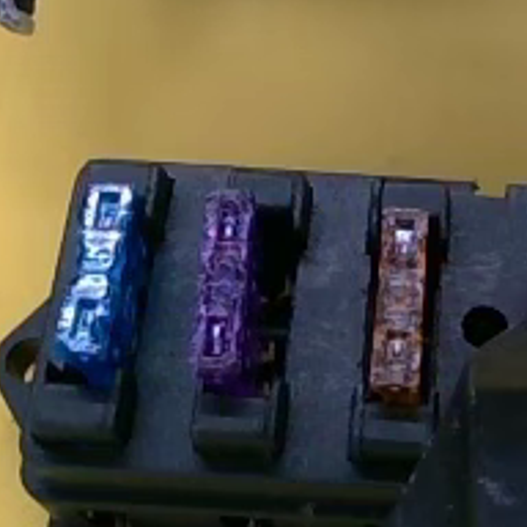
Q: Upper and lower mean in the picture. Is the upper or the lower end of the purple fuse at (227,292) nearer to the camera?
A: The lower end
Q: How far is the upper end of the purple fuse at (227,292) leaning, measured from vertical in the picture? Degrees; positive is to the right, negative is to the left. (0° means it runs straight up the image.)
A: 1
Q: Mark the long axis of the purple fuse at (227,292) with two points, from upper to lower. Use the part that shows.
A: (229,190) and (225,394)
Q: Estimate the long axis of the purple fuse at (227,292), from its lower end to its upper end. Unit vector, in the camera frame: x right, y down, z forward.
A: x=0.00, y=-0.91, z=0.42
